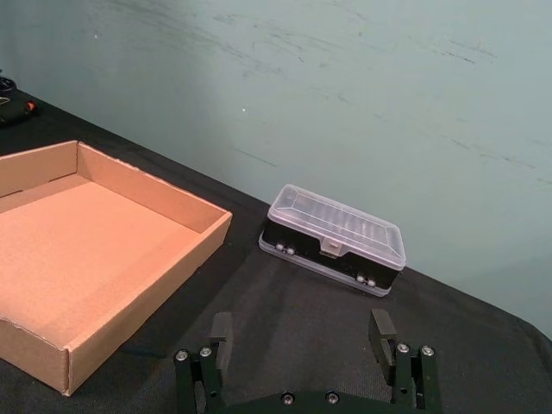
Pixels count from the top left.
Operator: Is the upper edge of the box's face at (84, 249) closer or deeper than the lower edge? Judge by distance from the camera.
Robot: deeper
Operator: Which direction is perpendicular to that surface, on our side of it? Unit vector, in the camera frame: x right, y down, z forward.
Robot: (0.31, -0.83, -0.45)
